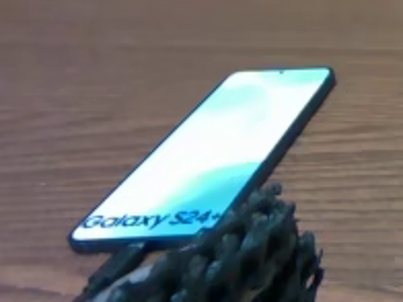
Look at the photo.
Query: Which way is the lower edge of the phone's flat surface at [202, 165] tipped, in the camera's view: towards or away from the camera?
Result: towards
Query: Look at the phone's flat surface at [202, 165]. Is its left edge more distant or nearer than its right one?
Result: more distant
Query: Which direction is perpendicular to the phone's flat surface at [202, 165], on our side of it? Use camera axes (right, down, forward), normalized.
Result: x=-0.33, y=-0.80, z=-0.51
